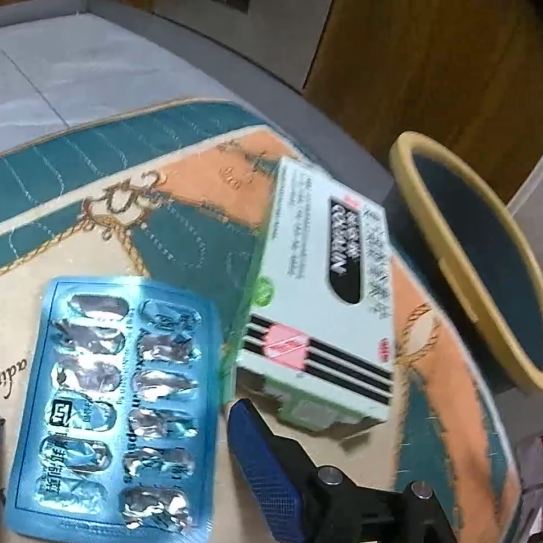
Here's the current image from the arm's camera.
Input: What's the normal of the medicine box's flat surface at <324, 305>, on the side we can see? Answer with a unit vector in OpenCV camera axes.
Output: (0.38, -0.54, -0.75)
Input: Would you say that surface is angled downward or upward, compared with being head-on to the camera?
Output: up
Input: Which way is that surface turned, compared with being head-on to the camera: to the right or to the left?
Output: right
